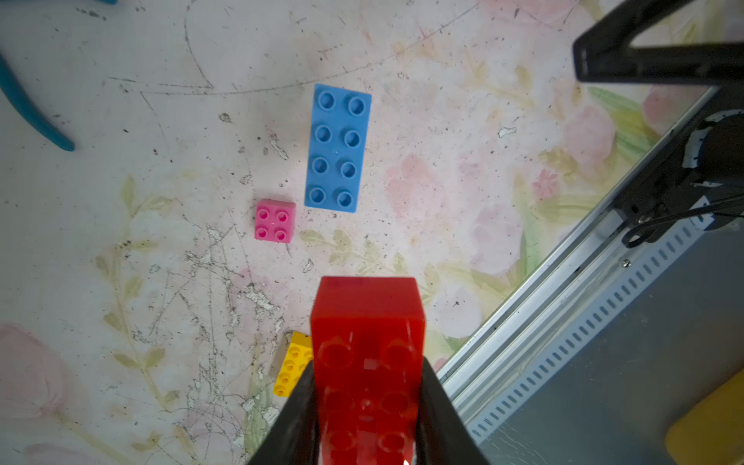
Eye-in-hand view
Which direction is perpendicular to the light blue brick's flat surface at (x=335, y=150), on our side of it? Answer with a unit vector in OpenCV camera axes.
(0.10, 0.28, -0.95)

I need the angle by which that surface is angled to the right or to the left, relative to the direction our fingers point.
5° right.

